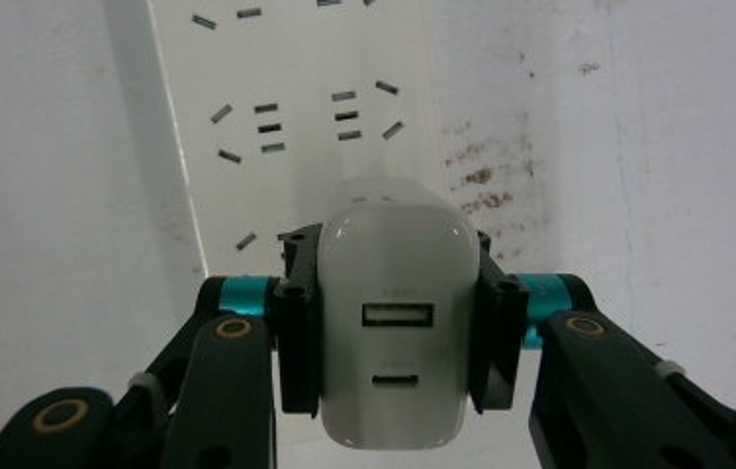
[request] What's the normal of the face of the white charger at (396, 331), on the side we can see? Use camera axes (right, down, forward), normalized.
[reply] x=0.07, y=0.25, z=-0.97
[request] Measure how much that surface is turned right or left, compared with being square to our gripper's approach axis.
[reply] 0 degrees.
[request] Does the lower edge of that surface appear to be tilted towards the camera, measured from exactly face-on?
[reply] No.
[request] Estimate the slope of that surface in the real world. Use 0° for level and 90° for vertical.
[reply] 7 degrees.
